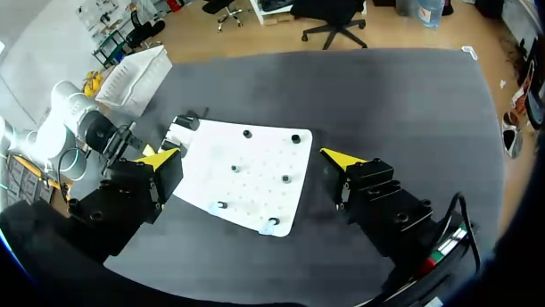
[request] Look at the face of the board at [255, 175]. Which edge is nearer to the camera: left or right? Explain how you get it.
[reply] Normal (right, down, forward): (-0.29, -0.35, -0.89)
Result: The right edge
